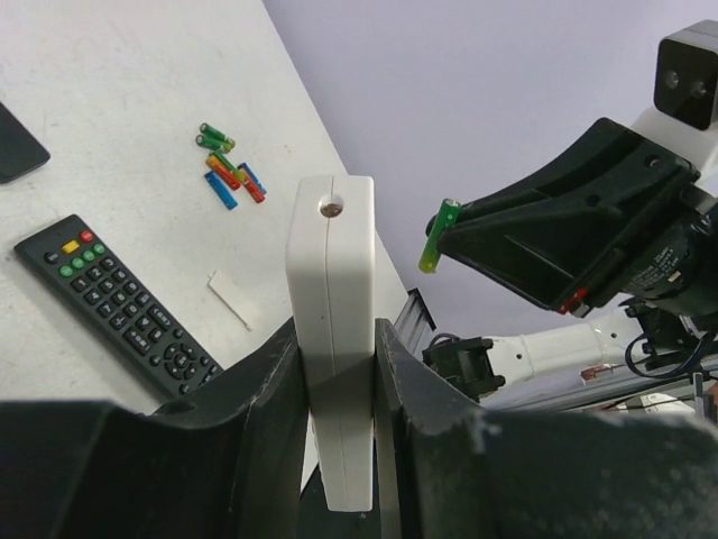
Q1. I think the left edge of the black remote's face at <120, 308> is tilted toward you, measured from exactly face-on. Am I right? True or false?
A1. True

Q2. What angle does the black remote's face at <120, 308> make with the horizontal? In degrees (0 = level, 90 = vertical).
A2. 4 degrees

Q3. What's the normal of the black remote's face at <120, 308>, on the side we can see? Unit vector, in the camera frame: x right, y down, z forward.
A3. (0.80, -0.40, -0.44)

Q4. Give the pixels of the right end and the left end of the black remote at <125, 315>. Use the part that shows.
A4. <202, 391> and <39, 229>

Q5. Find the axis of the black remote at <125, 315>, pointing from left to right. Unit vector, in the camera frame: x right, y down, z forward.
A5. (0.56, 0.76, 0.33)

